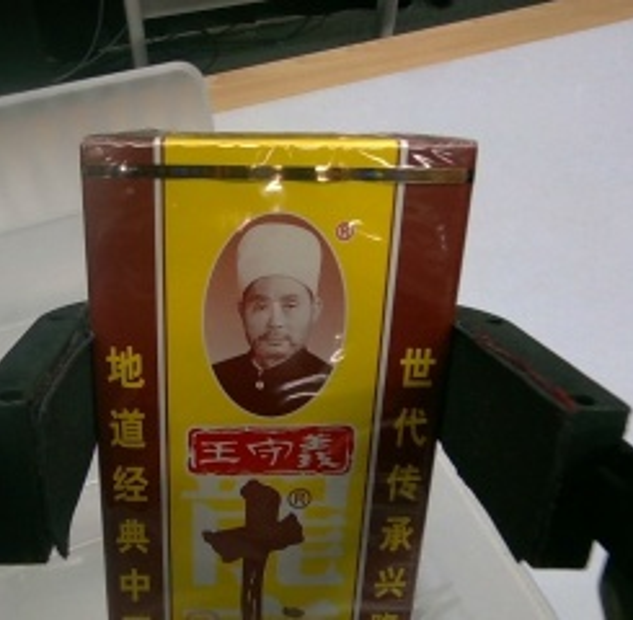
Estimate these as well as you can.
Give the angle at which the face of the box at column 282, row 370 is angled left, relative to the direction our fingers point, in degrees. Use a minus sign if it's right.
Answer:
0
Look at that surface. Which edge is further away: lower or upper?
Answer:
Lower.
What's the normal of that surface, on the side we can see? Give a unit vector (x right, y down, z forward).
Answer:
(0.18, 0.20, -0.96)
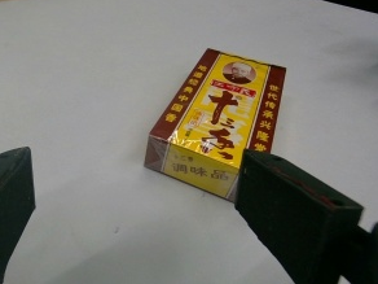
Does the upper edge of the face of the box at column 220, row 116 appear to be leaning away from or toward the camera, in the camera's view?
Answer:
Away.
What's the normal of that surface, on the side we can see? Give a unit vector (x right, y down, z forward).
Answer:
(0.23, -0.73, -0.64)
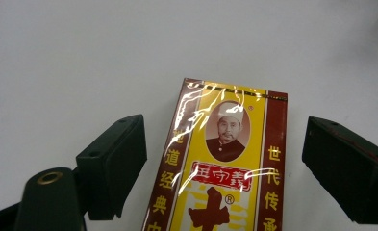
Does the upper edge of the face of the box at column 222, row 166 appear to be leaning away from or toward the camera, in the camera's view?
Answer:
Away.
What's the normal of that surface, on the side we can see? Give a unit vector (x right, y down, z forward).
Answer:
(-0.09, -0.41, -0.91)
